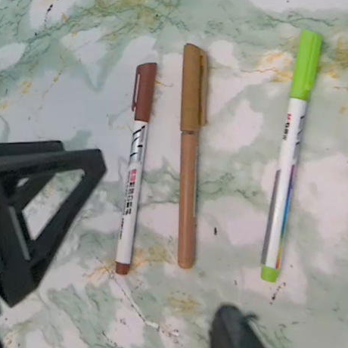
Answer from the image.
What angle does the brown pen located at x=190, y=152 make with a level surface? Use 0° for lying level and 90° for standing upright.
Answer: 1°.
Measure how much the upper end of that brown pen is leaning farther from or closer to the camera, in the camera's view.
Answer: Farther from the camera by 3°.
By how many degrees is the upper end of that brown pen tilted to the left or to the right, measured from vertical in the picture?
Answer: To the right by 3°.
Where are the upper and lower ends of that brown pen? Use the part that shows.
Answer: x=196, y=44 and x=184, y=268
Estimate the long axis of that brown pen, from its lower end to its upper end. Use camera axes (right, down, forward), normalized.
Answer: x=0.08, y=-1.00, z=0.01
